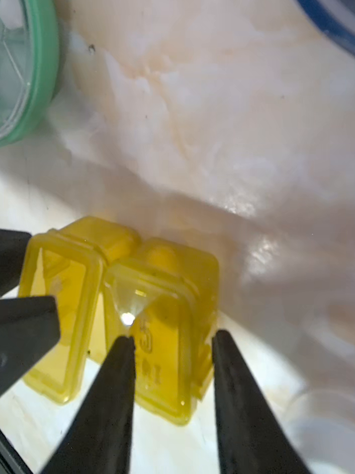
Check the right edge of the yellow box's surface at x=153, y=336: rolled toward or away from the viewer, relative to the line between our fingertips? toward
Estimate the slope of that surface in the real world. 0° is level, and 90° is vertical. 9°
